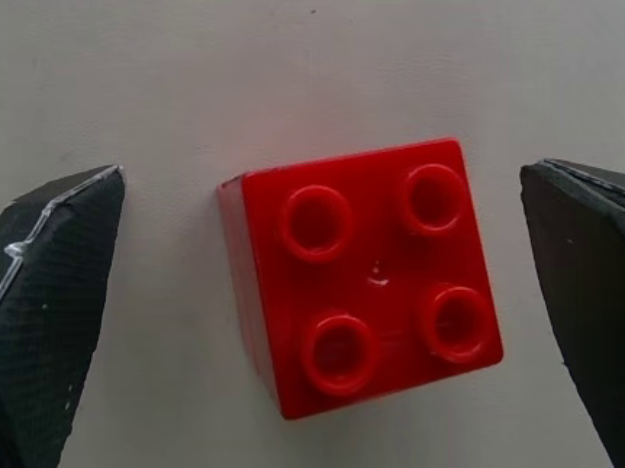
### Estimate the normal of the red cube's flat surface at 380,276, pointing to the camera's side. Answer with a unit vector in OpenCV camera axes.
[0.25, 0.05, -0.97]

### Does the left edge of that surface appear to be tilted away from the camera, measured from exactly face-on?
no

